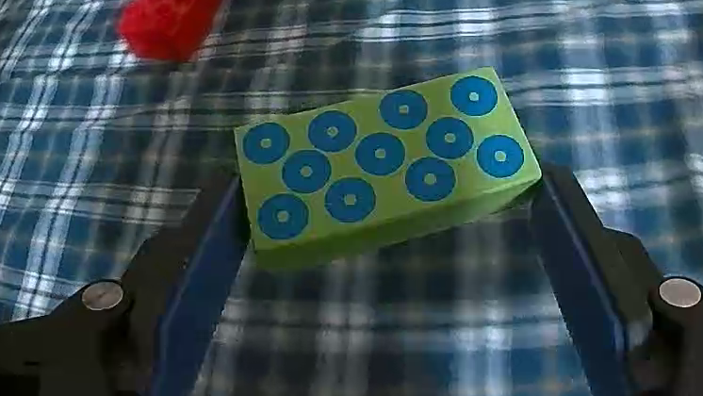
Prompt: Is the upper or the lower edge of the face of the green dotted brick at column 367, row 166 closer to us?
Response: the lower edge

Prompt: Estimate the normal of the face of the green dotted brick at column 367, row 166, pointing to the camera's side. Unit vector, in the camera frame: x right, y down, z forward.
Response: (-0.12, -0.38, -0.92)

